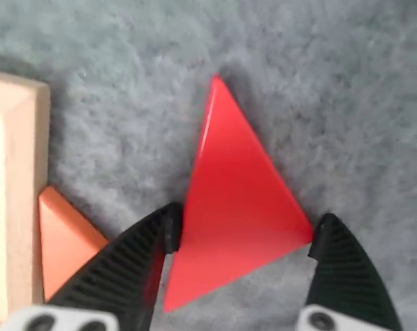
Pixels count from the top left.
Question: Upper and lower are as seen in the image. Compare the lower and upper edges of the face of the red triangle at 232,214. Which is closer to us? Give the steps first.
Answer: Normal (right, down, forward): (0.02, 0.43, -0.90)
Result: upper

